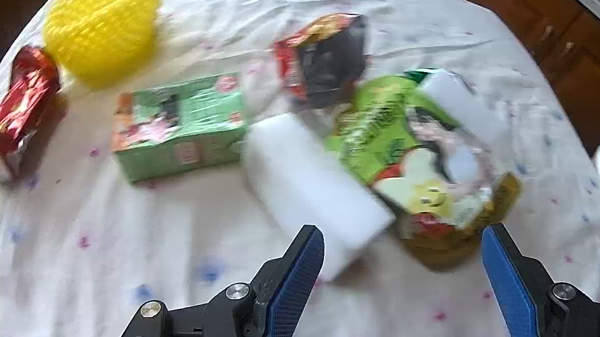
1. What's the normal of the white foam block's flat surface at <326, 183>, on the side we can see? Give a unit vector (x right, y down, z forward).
(0.19, -0.55, -0.81)
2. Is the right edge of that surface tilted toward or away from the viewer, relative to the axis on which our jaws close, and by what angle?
Away by 25 degrees.
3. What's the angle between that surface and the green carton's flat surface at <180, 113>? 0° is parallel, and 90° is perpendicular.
7 degrees.
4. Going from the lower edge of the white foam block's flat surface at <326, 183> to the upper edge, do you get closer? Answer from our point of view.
No.
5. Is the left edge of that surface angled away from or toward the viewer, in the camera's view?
Toward.
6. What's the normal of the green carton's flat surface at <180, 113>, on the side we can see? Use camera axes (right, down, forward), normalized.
(0.08, -0.52, -0.85)
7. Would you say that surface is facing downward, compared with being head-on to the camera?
No.
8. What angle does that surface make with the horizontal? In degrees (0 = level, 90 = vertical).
2 degrees.
